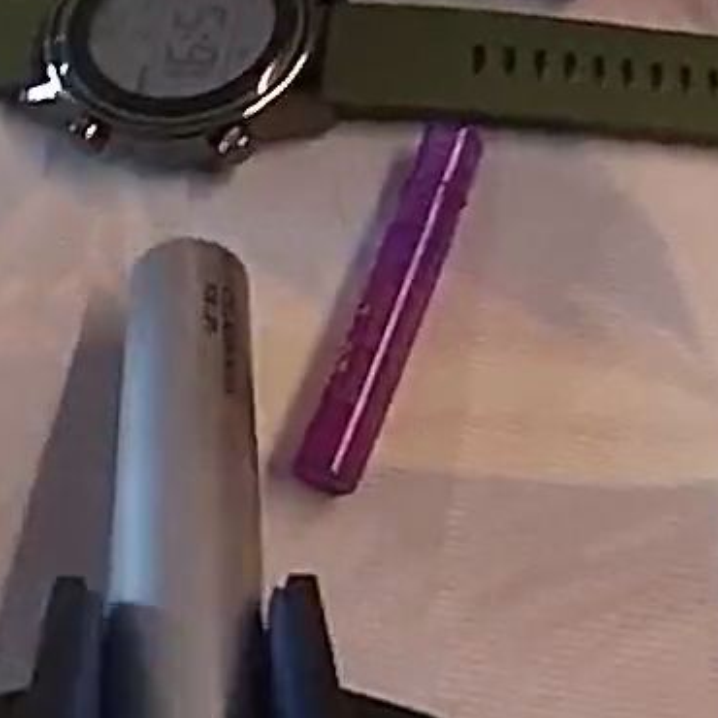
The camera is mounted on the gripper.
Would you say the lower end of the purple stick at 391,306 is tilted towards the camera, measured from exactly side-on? yep
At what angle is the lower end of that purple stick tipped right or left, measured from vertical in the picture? 21 deg left
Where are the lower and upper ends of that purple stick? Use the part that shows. 320,491 and 460,121
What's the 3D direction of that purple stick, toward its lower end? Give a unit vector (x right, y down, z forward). x=-0.34, y=0.86, z=-0.38
